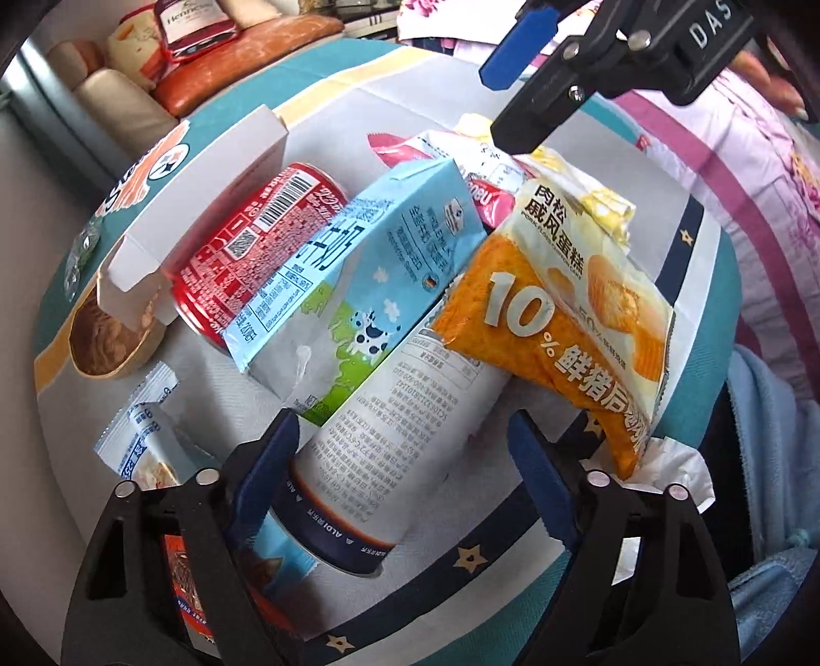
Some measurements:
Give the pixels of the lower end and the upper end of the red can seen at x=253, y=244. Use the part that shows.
x=188, y=325 and x=327, y=172
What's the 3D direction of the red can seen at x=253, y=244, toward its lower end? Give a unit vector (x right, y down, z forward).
[-0.60, 0.77, -0.22]
